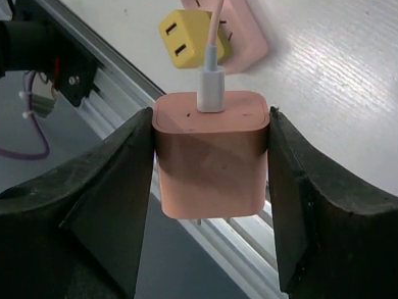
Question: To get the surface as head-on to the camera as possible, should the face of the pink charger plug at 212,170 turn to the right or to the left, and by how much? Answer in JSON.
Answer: {"turn": "right", "degrees": 2}

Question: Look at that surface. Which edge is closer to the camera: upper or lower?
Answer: Upper.

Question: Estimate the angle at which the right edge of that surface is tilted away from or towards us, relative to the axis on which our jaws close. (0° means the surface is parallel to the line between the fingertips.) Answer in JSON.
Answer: {"direction": "none", "degrees": 0}

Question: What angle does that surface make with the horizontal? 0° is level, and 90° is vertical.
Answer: 43°.

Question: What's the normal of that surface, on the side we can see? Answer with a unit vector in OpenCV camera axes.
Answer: [-0.06, 0.61, -0.79]

